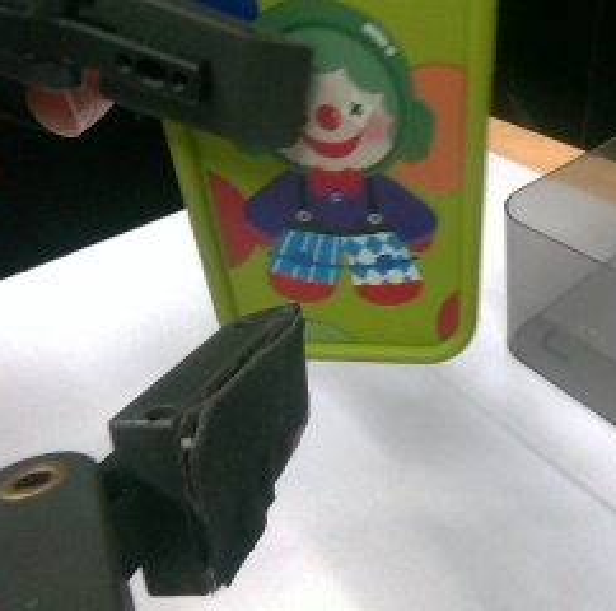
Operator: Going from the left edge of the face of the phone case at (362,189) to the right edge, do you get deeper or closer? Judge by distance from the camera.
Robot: Closer.
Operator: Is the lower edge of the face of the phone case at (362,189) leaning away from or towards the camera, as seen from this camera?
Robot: Away from the camera.
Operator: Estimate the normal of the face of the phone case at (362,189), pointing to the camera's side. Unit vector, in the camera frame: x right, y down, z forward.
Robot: x=-0.28, y=0.54, z=-0.80
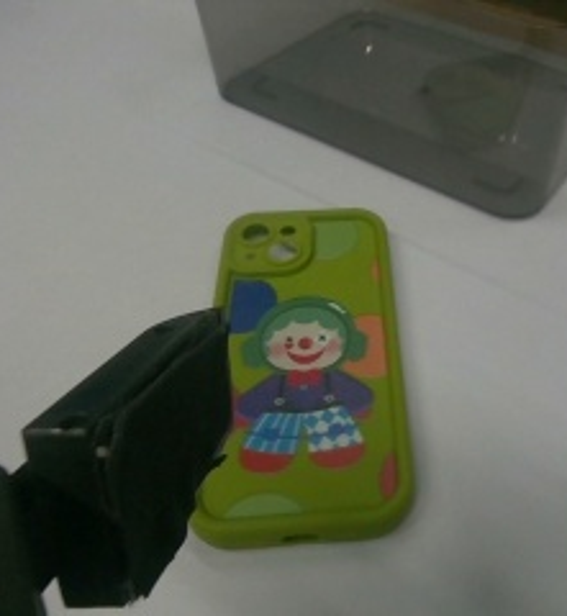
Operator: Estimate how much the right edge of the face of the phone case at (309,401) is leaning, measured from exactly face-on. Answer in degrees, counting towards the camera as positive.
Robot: 7
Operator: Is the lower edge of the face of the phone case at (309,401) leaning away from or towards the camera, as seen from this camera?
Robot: Towards the camera.
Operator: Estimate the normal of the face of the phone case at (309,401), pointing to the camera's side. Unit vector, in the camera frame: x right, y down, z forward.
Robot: x=-0.13, y=-0.65, z=-0.75
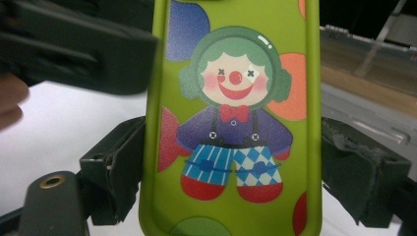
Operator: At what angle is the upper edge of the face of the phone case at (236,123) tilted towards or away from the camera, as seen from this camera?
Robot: Away from the camera by 5°.
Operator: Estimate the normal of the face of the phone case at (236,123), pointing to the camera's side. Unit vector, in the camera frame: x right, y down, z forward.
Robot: x=-0.04, y=-0.11, z=-0.99
